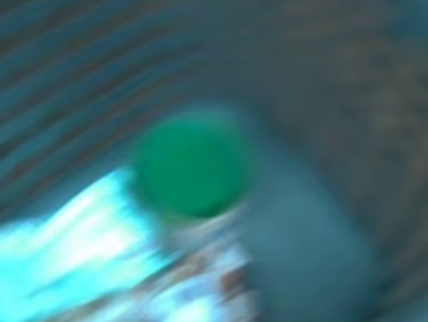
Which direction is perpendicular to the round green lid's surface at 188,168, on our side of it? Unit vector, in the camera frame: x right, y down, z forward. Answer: (-0.15, -0.41, -0.90)
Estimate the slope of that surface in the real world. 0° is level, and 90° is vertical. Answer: 4 degrees
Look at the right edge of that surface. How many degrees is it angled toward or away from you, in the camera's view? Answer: Toward by 12 degrees
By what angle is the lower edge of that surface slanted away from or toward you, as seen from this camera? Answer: Toward by 24 degrees
